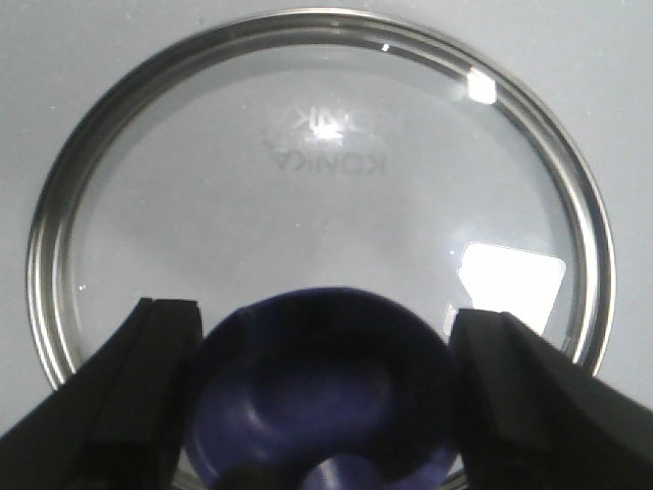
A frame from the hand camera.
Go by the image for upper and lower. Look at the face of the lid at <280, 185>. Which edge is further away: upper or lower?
Lower
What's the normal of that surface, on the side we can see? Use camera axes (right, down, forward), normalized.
x=-0.02, y=0.29, z=-0.96
